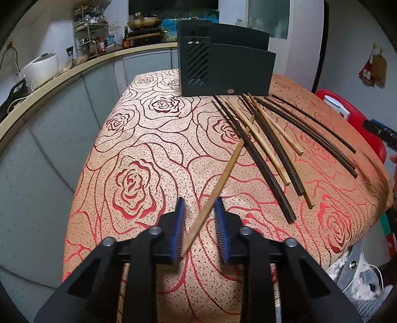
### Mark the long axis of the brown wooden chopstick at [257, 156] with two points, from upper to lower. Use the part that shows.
[213, 95] and [292, 222]

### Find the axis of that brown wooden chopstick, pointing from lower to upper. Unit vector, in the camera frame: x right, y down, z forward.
[-0.20, -0.71, 0.68]

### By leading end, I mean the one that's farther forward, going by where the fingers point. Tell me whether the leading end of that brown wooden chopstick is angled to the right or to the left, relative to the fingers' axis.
To the left

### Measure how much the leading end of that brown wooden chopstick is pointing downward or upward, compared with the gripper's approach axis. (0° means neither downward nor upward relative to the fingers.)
32° upward

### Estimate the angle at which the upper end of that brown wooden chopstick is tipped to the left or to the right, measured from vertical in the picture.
32° to the left

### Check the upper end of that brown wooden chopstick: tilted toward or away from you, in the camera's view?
Away from me

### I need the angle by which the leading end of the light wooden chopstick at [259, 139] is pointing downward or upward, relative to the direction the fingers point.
32° upward

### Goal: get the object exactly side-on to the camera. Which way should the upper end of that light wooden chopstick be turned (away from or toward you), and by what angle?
Turn it 46° toward me

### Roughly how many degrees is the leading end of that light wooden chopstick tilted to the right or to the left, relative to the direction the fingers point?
13° to the left

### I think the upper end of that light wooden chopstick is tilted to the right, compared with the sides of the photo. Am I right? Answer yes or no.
No

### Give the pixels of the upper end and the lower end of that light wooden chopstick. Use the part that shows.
[225, 97] and [289, 183]

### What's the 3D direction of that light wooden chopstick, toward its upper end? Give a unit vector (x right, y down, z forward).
[-0.20, -0.70, 0.68]

